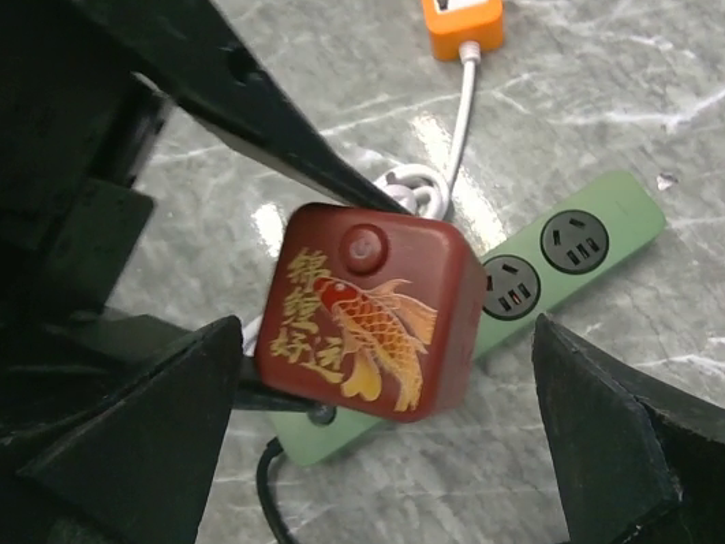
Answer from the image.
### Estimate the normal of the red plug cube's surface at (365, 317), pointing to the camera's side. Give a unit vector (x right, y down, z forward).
(-0.34, -0.18, -0.92)

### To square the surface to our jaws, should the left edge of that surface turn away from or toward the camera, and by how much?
Turn it toward the camera by 15°.

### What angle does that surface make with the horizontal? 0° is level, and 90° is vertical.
5°.

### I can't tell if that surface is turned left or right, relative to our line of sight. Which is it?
Left.

